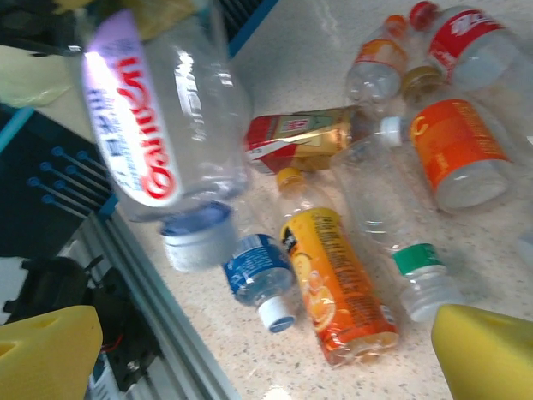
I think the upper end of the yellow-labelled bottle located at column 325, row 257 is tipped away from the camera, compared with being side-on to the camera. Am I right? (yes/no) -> Yes
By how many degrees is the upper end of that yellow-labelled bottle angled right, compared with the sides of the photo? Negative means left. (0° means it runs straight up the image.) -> -22
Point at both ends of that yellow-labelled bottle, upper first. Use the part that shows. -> column 288, row 167 and column 366, row 360
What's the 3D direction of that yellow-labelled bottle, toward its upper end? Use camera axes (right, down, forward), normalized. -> x=-0.21, y=-0.70, z=0.69
